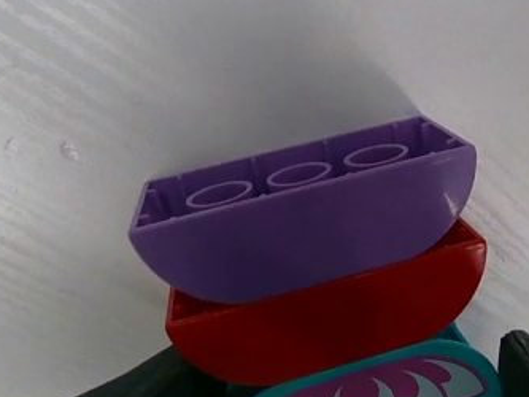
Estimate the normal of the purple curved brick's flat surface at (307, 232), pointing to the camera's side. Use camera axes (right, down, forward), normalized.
x=0.07, y=0.33, z=-0.94
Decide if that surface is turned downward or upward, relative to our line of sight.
downward
